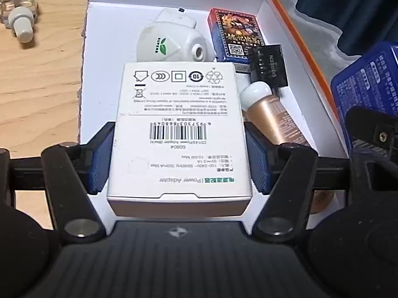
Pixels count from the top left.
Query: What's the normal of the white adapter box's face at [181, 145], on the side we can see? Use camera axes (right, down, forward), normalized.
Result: x=0.04, y=-0.48, z=-0.88
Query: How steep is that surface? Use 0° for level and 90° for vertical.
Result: 13 deg
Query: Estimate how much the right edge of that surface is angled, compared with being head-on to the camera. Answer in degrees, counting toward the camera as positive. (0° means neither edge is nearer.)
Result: 0
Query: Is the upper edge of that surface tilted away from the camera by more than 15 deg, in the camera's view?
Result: Yes
